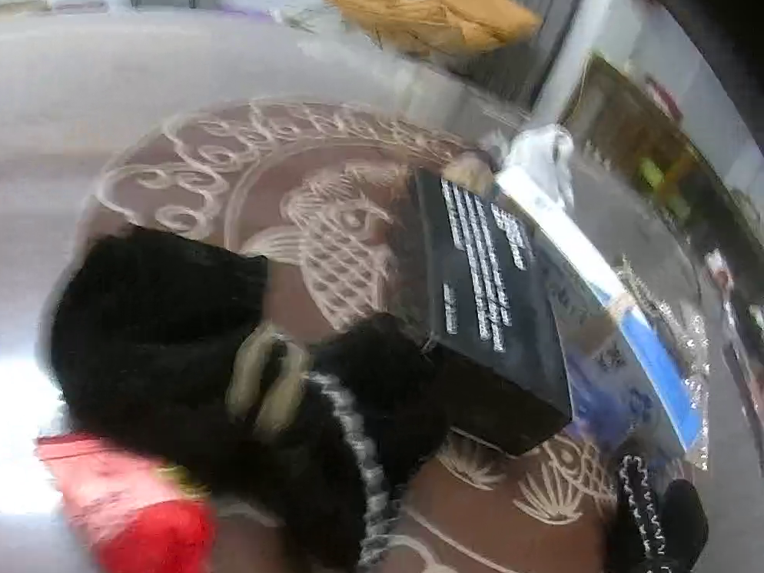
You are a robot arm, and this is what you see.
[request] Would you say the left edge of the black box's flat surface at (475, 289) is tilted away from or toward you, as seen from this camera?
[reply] toward me
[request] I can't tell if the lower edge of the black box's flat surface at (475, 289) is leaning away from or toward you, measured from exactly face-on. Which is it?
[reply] toward me
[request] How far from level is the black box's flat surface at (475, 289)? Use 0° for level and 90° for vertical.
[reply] 0 degrees
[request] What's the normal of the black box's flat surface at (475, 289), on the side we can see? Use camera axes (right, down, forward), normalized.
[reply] [0.41, -0.65, -0.64]
